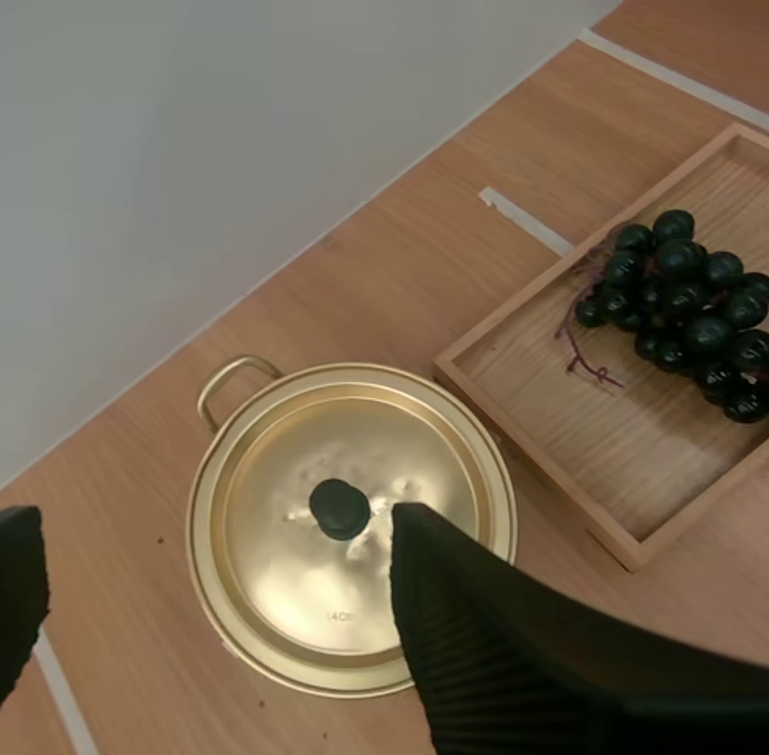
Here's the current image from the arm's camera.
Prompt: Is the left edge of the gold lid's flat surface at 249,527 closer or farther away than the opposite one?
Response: Farther away.

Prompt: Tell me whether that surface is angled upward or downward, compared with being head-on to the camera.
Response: Up.

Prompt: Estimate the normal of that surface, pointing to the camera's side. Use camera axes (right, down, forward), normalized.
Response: (-0.12, -0.41, -0.90)

